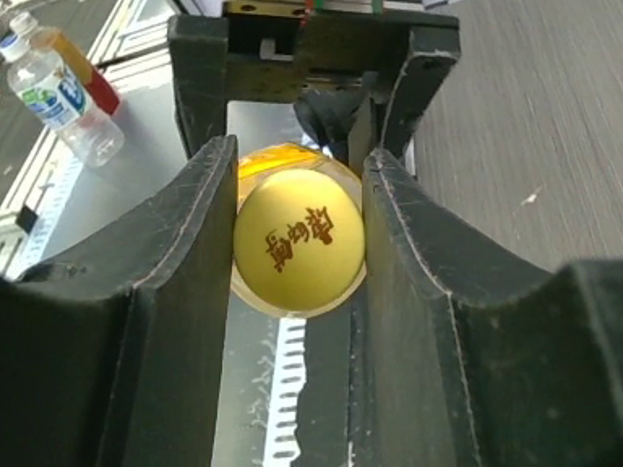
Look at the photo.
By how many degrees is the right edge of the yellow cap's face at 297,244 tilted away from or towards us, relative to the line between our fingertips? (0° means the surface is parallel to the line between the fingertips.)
Towards by 1 deg
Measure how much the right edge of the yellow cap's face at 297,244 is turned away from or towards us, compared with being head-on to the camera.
Towards by 2 deg
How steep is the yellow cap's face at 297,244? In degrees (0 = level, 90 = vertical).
46 deg
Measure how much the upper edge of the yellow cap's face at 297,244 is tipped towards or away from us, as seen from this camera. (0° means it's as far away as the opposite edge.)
Towards by 7 deg
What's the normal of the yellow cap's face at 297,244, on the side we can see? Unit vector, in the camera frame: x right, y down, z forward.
(-0.02, 0.10, -1.00)
